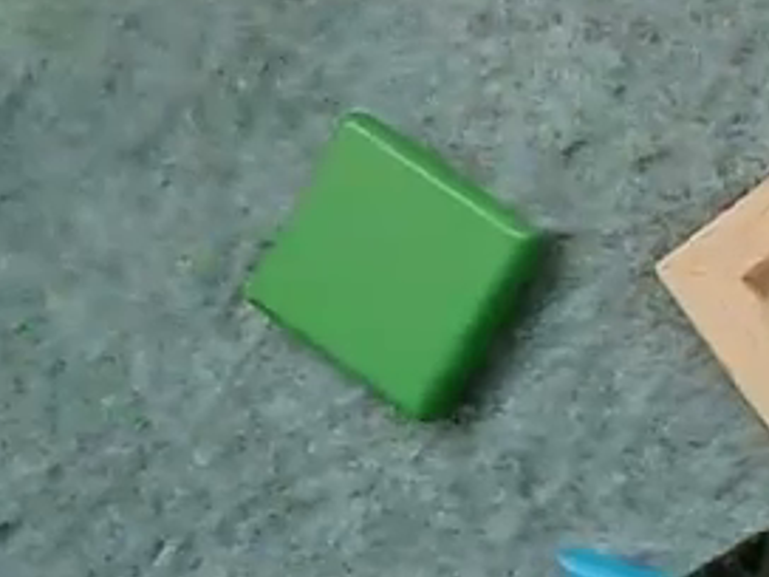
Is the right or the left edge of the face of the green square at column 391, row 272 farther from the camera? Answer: the left edge
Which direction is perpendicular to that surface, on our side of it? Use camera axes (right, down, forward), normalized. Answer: [-0.46, -0.03, -0.89]
